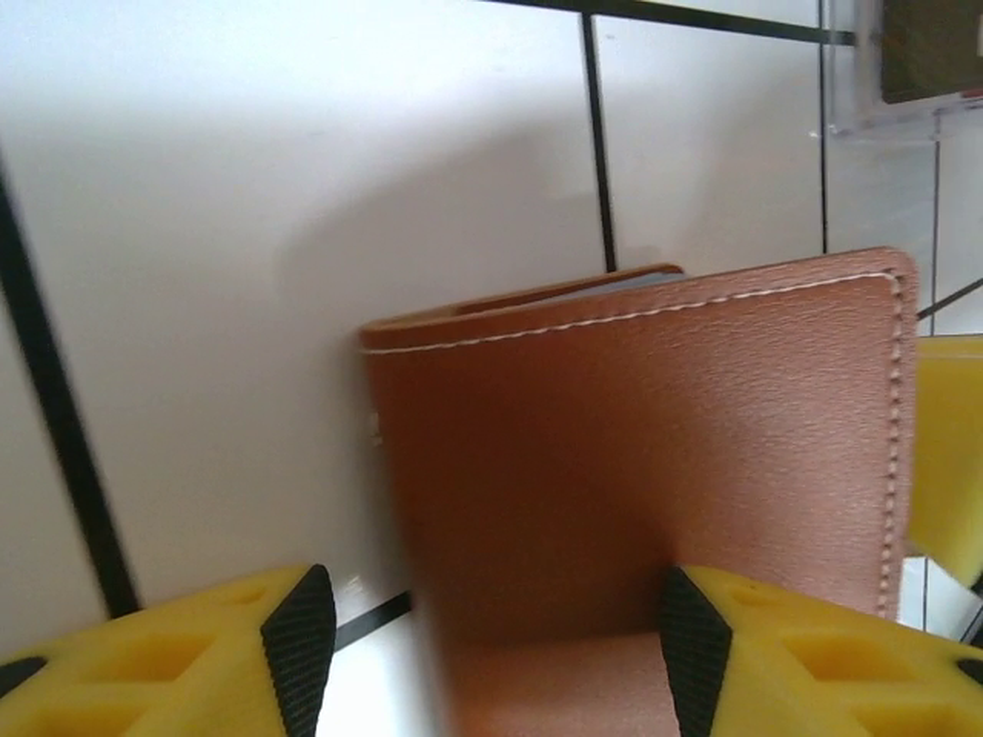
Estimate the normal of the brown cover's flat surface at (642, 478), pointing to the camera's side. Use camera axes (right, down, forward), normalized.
x=0.03, y=0.29, z=-0.96

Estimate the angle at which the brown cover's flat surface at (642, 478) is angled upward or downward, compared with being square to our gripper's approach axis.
9° upward

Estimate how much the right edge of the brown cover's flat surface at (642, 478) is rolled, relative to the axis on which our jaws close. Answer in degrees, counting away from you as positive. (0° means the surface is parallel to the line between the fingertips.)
2

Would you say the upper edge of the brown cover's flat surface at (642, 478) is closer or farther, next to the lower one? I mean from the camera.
Closer

